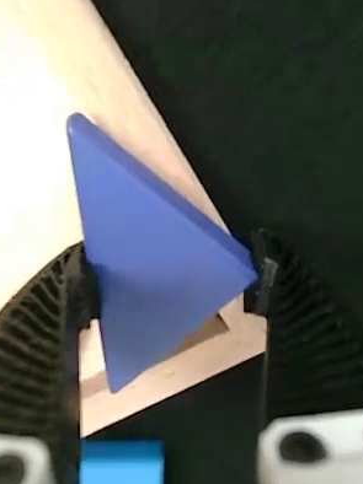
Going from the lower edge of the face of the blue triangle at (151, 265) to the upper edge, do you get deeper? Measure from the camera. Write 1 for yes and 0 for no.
0
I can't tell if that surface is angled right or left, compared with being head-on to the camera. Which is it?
Left
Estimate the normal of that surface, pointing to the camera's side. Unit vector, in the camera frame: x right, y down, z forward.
(-0.17, 0.51, -0.84)
